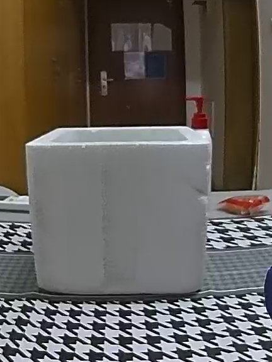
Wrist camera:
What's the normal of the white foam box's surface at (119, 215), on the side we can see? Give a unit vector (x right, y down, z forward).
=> (0.02, 0.23, -0.97)
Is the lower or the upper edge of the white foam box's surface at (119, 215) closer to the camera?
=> The upper edge.
